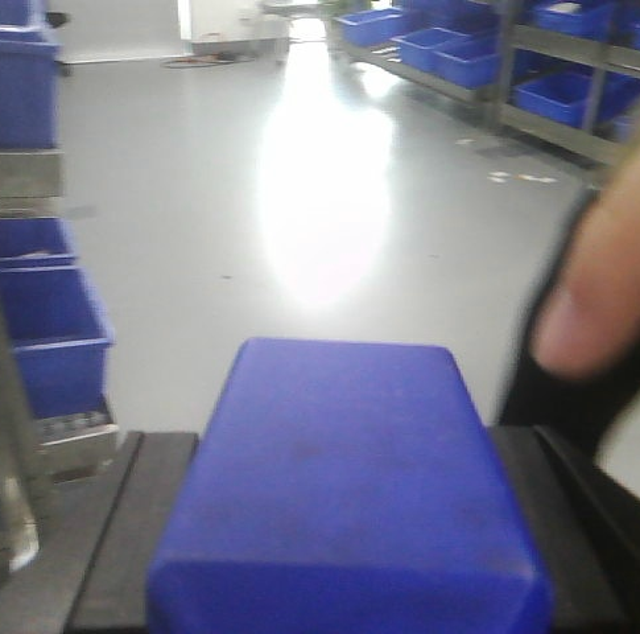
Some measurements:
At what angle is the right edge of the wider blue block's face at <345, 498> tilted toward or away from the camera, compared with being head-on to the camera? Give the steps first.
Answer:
Normal (right, down, forward): x=0.01, y=-0.90, z=-0.43
Result: 2 degrees away from the camera
